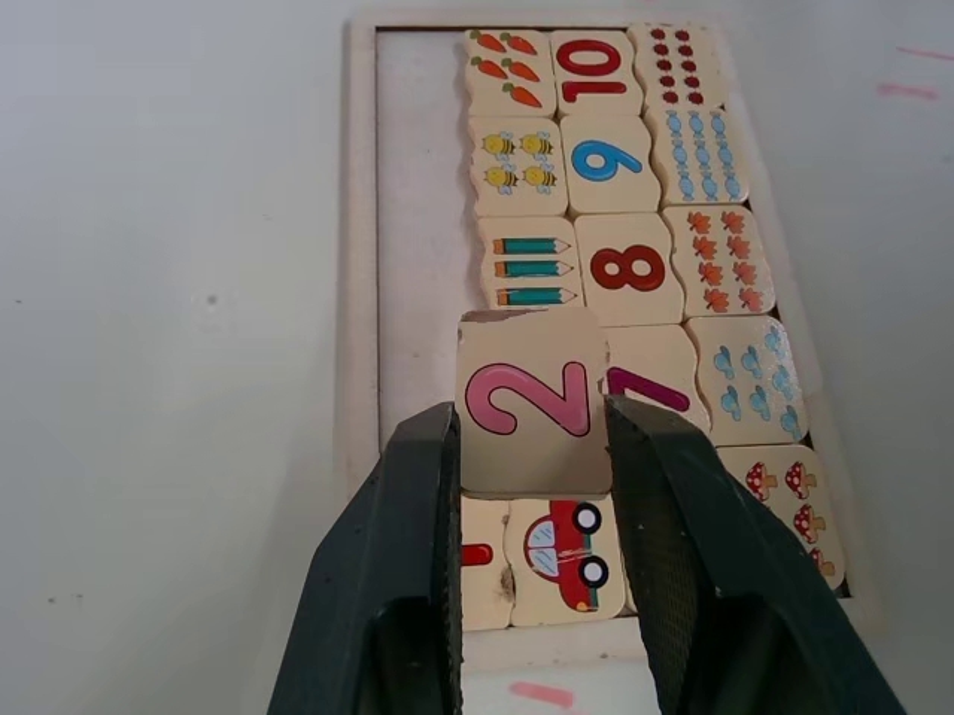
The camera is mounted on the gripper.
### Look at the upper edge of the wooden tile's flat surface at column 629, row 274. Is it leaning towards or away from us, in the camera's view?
away from us

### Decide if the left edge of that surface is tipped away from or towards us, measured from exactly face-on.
towards us

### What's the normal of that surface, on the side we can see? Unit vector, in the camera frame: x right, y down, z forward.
(0.07, -0.34, -0.94)

